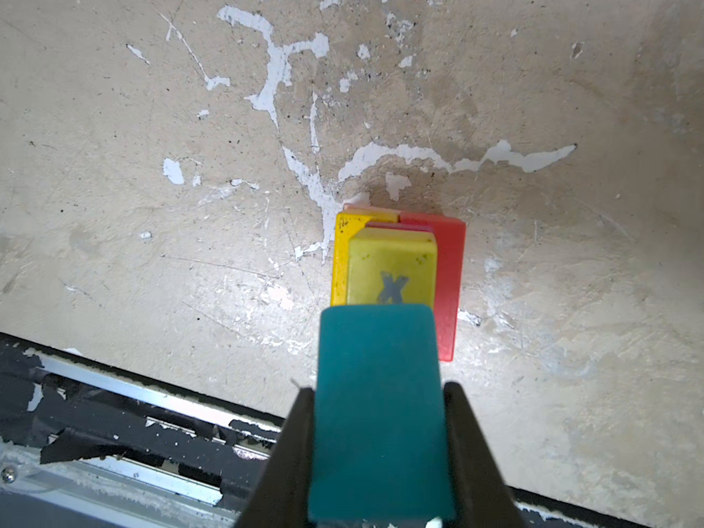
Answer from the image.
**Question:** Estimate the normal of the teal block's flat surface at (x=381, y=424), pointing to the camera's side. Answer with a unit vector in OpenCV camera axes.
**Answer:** [-0.02, -0.44, -0.90]

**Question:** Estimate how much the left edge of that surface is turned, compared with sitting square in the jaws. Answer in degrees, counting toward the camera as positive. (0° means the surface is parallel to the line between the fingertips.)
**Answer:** 1

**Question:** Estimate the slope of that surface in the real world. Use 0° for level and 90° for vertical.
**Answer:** 38°.

